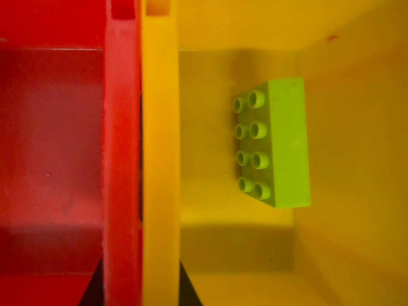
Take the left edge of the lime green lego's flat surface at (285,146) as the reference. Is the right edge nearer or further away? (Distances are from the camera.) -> Further away
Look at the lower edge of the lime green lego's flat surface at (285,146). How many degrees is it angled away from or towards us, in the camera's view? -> Away from us by 3 degrees
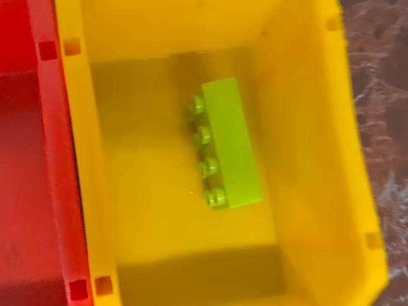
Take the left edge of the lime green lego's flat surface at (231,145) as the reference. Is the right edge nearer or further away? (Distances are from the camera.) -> Further away
